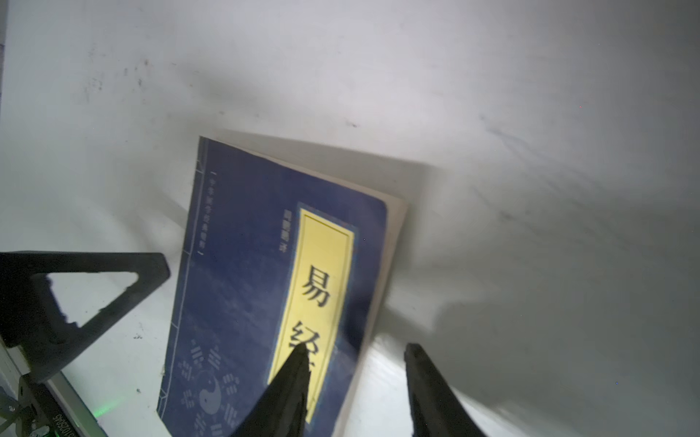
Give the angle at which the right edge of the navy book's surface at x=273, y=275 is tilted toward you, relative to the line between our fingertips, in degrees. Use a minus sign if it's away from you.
27
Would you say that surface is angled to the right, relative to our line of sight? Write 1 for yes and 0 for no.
0
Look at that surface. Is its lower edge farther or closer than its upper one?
farther
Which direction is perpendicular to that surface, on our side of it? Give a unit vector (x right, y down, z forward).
[-0.46, 0.09, -0.88]
